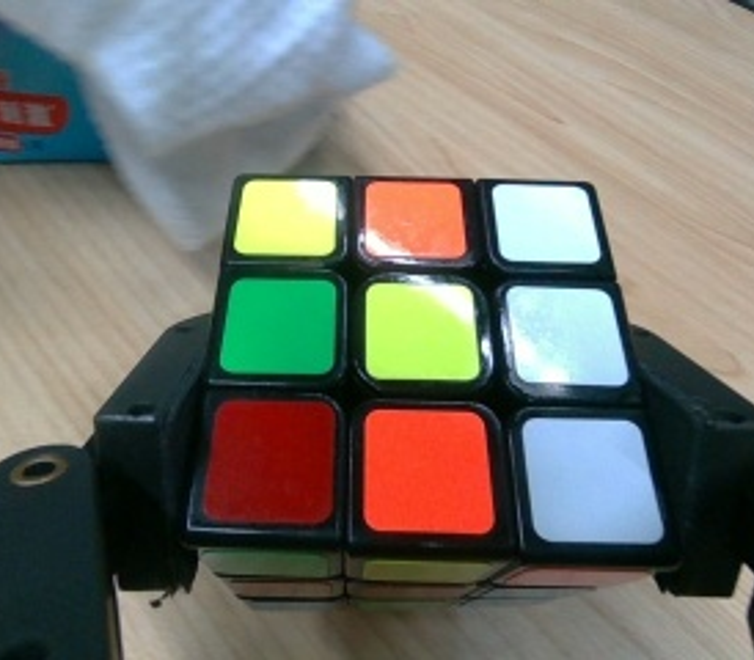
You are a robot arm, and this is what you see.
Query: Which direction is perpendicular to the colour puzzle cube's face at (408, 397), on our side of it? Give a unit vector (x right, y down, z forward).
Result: x=0.05, y=-0.49, z=-0.87
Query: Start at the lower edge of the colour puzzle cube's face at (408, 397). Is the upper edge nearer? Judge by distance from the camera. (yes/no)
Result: No.
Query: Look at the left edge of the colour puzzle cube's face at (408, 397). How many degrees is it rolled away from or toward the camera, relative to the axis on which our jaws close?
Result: Away from the camera by 1 degree.
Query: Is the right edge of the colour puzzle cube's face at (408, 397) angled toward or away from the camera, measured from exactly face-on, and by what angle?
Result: Away from the camera by 6 degrees.
